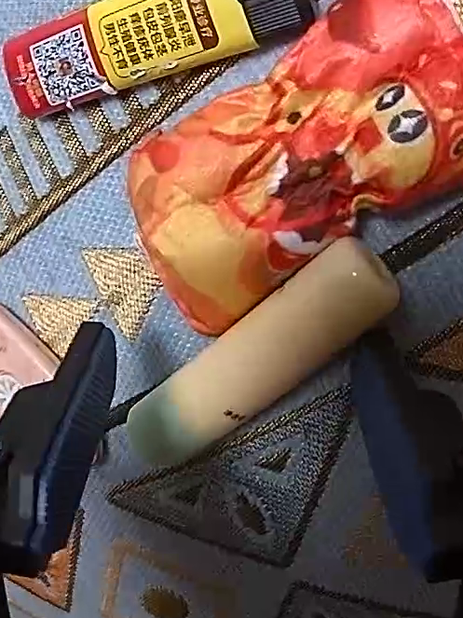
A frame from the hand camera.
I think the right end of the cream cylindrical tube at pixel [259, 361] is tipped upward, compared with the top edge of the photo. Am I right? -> Yes.
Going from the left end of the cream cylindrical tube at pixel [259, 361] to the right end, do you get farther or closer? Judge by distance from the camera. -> Closer.
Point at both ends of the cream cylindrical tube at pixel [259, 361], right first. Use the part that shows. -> [383, 262] and [132, 454]
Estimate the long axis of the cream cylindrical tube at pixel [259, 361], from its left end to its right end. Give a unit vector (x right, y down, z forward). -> (0.69, -0.59, -0.42)
